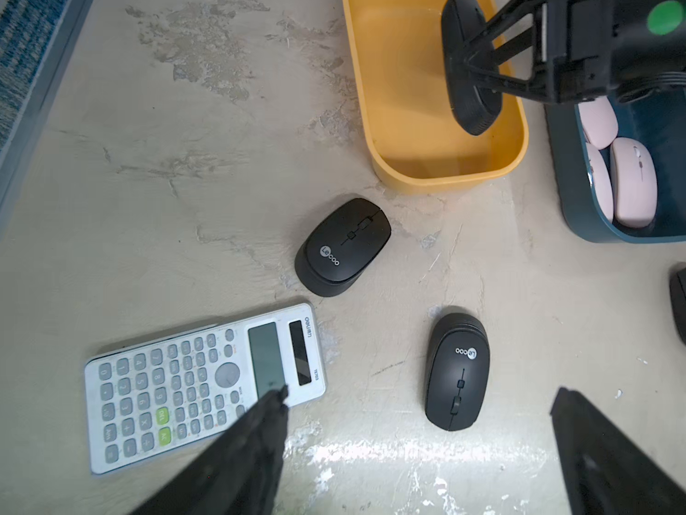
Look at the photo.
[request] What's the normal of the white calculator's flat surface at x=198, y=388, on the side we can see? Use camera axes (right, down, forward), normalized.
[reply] x=-0.03, y=-0.17, z=-0.98
